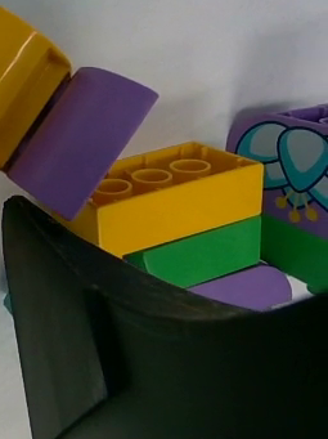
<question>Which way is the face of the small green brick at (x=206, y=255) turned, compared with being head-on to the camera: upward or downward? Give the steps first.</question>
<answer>Normal (right, down, forward): x=0.62, y=0.37, z=-0.70
Result: down</answer>
